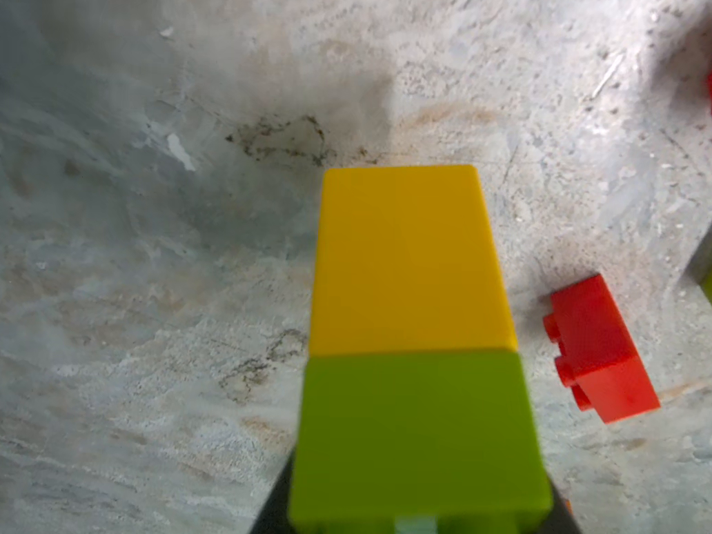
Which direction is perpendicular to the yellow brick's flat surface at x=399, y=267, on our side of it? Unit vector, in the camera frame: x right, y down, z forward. x=-0.09, y=-0.62, z=-0.78
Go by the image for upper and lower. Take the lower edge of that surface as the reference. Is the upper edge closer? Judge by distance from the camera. no
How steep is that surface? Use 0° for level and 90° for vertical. 85 degrees
